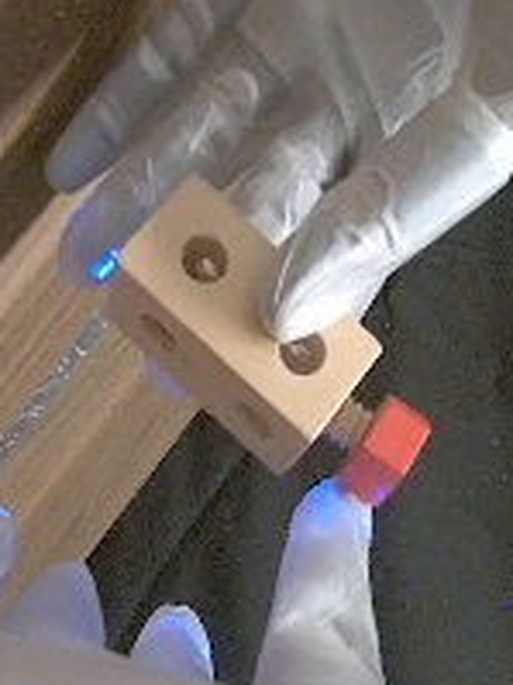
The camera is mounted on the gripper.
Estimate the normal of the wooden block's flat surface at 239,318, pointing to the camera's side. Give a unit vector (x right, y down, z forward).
x=0.19, y=-0.38, z=-0.91
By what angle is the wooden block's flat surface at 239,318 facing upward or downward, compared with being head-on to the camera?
Upward by 24 deg.
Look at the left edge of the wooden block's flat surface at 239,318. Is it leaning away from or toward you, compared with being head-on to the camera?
Toward me.
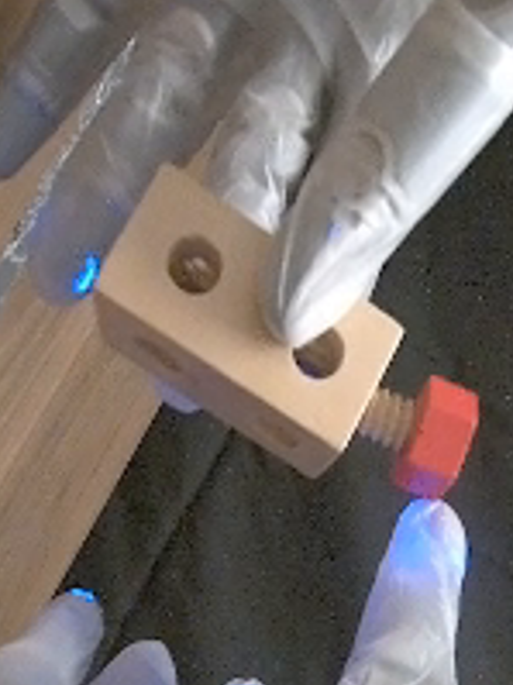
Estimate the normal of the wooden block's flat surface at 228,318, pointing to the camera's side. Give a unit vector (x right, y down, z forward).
x=0.14, y=-0.33, z=-0.94
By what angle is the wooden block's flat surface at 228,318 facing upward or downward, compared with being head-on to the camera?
Upward by 21 deg.
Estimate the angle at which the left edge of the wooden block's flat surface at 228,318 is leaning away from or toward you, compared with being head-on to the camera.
Toward me by 6 deg.
